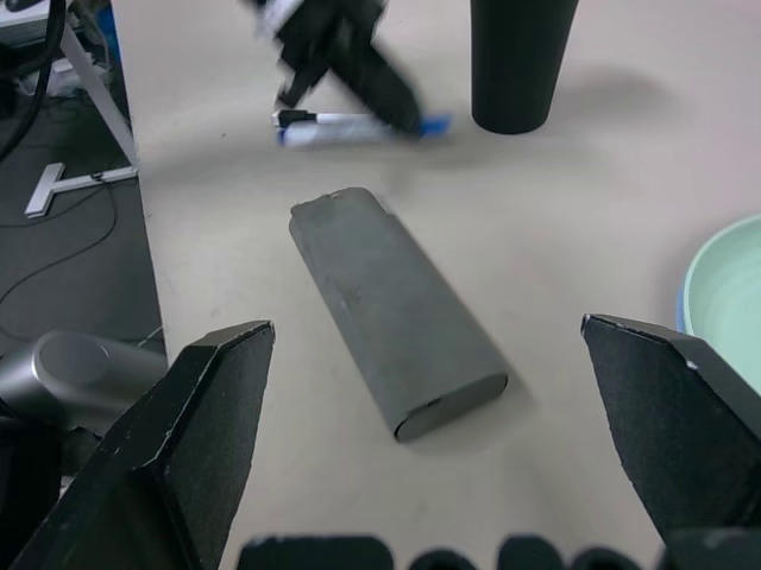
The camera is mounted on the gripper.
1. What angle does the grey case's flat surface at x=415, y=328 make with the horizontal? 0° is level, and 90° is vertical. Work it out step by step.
Normal (right, down, forward): (-0.08, -0.69, -0.72)
Up: (-0.13, -0.60, -0.79)
Result: 7 degrees
